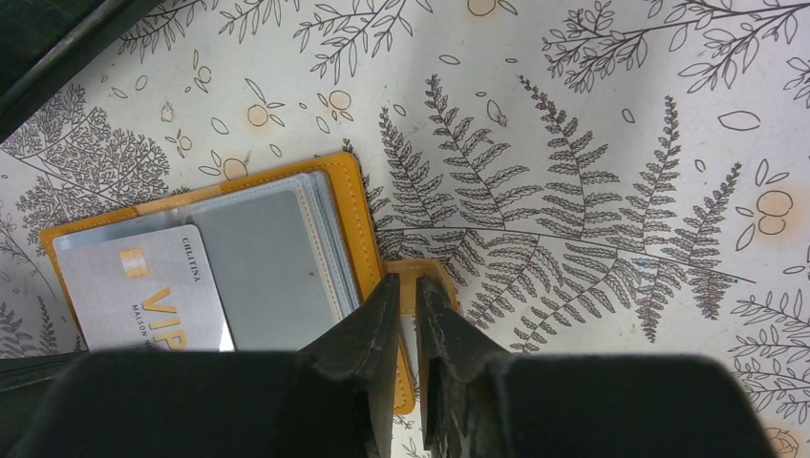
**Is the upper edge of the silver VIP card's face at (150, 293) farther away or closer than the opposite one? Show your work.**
Normal (right, down, forward): x=-0.15, y=0.18, z=-0.97
Result: Closer.

